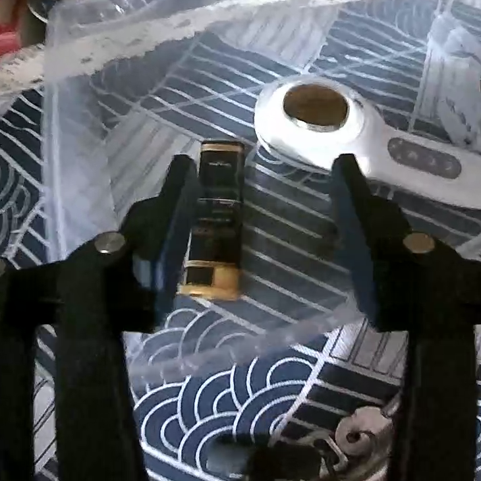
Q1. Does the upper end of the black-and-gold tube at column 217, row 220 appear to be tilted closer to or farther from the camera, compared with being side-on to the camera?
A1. farther

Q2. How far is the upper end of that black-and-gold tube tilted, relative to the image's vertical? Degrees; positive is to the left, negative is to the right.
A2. -6

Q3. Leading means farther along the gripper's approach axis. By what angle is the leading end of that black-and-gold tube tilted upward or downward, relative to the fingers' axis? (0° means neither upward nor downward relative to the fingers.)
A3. up by 30°

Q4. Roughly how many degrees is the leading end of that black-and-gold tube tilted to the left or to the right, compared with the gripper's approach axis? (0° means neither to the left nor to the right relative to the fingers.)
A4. right by 2°

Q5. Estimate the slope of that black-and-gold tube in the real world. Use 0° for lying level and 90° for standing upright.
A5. 2°

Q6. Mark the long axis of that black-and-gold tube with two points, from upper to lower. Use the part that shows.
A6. column 225, row 139 and column 209, row 301

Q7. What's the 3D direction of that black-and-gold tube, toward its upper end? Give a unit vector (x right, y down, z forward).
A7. [0.06, -0.94, 0.34]

